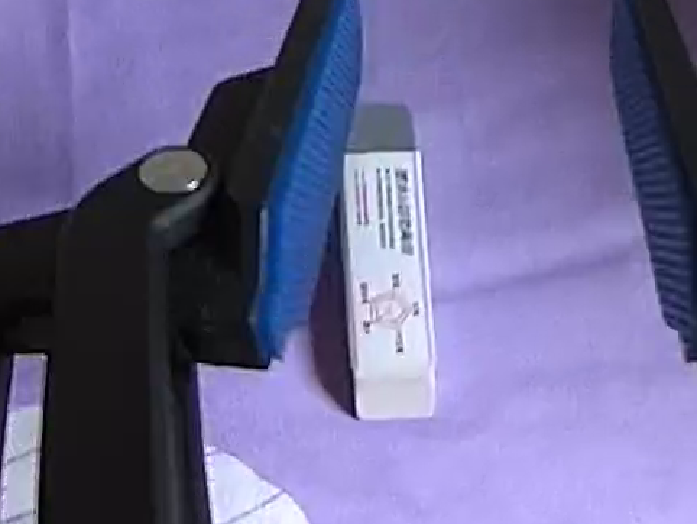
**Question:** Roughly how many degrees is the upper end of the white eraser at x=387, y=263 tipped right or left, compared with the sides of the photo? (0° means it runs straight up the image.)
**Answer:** Left by 3 degrees.

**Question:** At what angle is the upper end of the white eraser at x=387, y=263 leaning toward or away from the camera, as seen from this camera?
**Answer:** Away by 3 degrees.

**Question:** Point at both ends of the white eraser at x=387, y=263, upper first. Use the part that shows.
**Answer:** x=379, y=106 and x=398, y=418

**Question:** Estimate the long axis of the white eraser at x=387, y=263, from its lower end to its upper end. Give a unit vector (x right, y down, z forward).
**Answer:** [-0.03, -1.00, 0.04]

